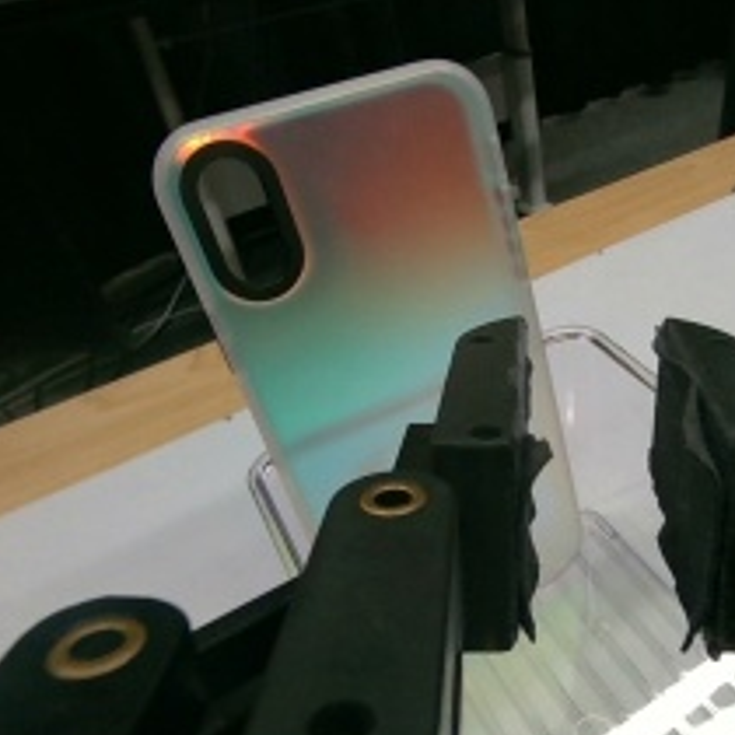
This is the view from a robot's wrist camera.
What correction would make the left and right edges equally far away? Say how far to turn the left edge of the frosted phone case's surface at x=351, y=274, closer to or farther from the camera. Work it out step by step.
Normal (right, down, forward): (0.30, 0.31, -0.90)
Result: turn it 17° farther from the camera
